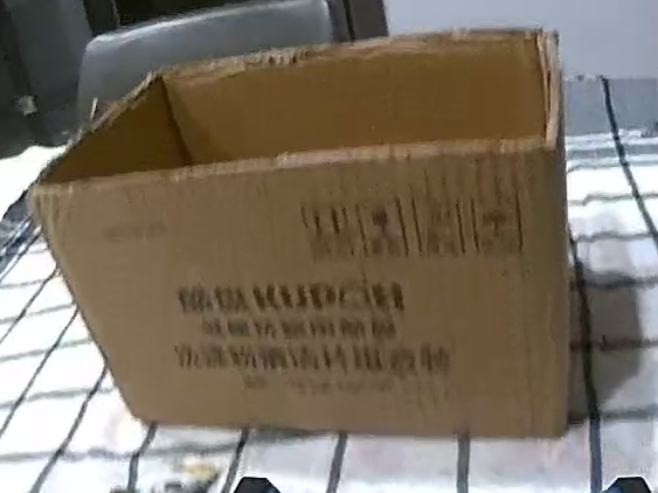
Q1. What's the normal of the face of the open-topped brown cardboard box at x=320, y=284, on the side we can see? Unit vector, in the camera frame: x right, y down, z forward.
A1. x=-0.26, y=0.57, z=-0.78

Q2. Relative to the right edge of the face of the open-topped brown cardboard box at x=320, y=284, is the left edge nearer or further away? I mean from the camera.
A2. further away

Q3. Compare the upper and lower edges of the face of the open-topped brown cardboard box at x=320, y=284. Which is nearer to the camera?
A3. upper

